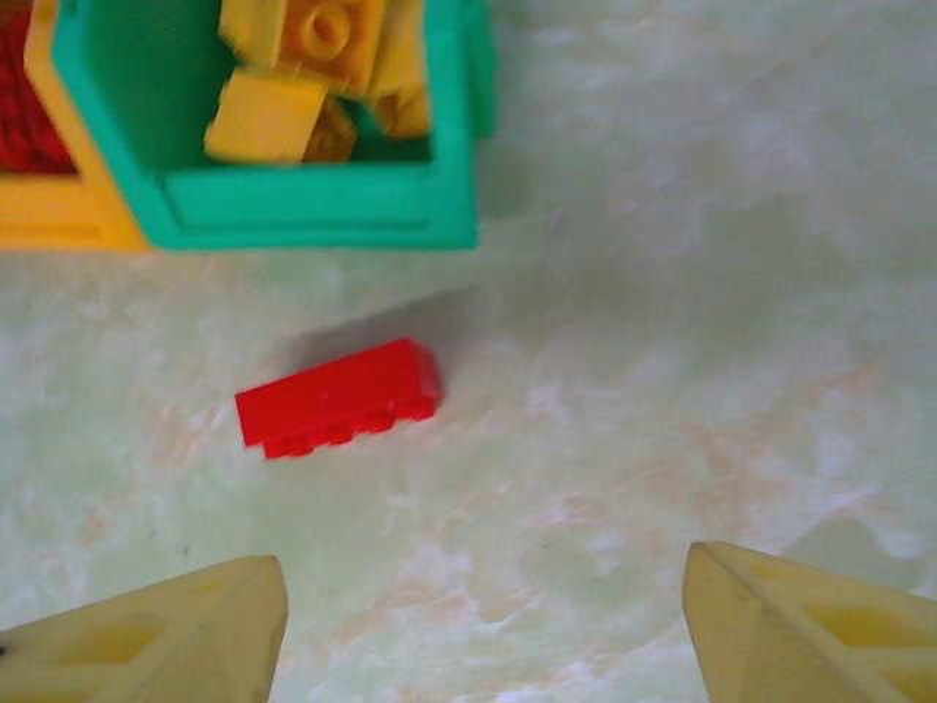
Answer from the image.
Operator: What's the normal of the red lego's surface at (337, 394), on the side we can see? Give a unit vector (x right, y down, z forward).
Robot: [-0.19, -0.17, -0.97]
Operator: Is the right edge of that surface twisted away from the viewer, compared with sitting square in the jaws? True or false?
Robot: False.
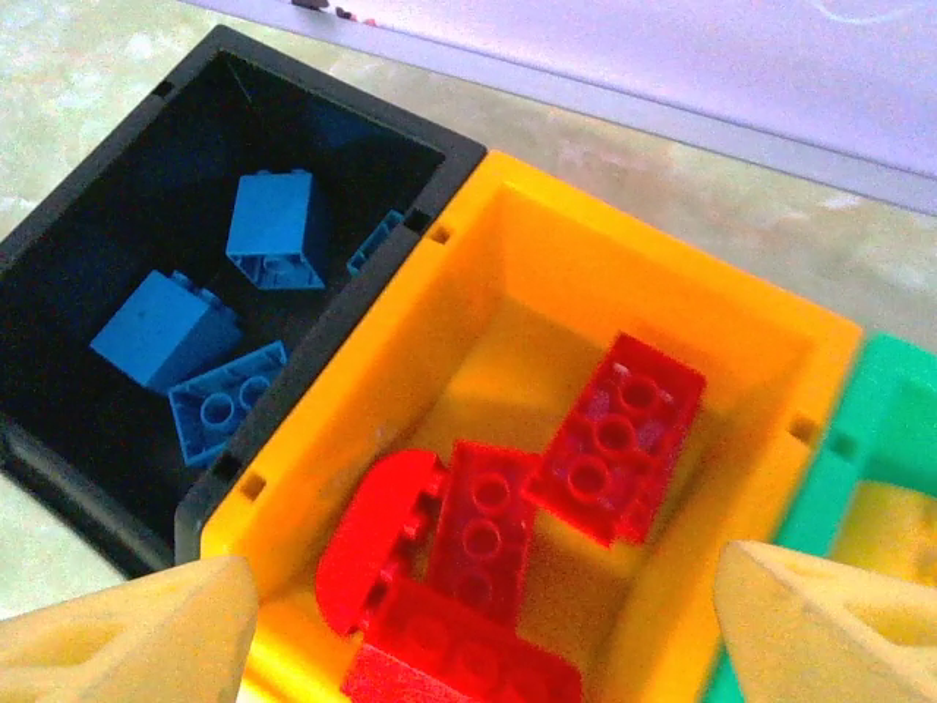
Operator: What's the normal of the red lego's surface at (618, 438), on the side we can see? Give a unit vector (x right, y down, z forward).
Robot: [-0.10, -0.31, -0.95]
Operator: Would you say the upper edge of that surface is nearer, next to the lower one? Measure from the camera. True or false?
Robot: False.
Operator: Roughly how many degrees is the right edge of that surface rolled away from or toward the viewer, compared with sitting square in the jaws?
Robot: Toward by 4°.
